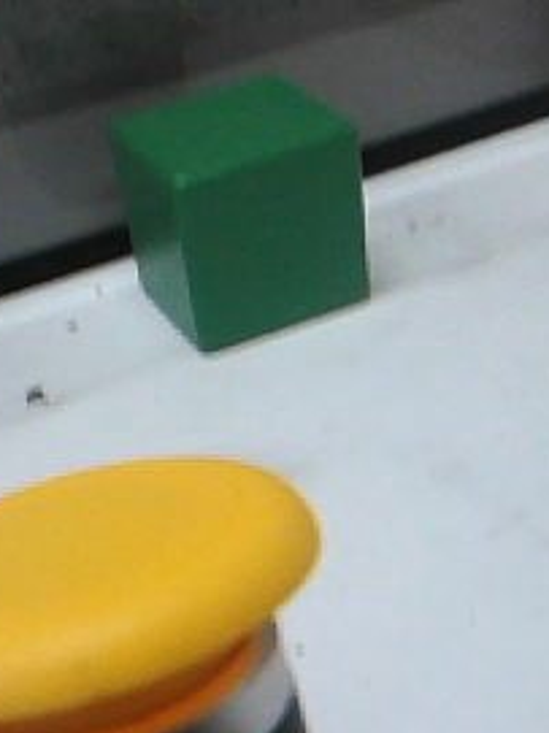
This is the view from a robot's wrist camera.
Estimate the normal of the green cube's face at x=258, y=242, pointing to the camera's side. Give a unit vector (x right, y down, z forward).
[0.40, 0.42, -0.82]
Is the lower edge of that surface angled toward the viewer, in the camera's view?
no
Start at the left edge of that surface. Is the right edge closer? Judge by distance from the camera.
no
